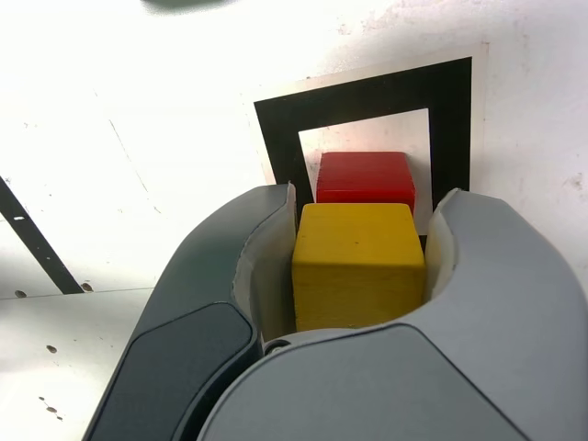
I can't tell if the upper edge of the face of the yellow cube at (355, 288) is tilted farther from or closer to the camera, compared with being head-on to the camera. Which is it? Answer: closer to the camera
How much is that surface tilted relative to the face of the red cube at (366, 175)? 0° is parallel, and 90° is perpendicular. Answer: 83 degrees
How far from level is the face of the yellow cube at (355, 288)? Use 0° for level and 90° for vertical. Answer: 8 degrees
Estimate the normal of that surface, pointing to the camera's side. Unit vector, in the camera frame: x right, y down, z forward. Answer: [-0.12, 0.41, -0.90]
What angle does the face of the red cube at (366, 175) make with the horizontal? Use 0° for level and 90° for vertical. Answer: 89 degrees
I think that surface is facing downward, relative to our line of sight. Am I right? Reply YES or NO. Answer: NO
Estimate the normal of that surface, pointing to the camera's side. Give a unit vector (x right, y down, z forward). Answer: [-0.08, -0.86, -0.51]
